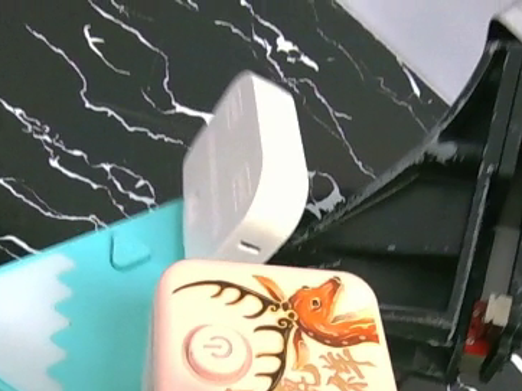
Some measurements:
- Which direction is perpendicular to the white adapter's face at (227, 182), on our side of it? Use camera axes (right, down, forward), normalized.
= [-0.80, -0.25, -0.54]
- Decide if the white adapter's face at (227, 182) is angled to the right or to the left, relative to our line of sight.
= Left
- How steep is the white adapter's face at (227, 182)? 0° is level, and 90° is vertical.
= 75 degrees
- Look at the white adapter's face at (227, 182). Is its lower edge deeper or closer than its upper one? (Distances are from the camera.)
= Closer
